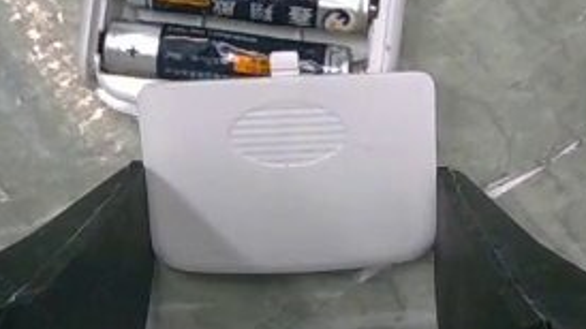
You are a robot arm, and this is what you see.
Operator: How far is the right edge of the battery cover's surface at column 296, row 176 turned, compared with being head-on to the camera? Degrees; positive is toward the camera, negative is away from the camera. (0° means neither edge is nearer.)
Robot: 1
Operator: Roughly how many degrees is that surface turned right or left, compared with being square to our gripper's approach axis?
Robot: 2 degrees right
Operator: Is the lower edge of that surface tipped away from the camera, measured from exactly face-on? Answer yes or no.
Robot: Yes
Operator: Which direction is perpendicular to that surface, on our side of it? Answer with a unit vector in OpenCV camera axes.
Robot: (-0.02, 0.28, -0.96)
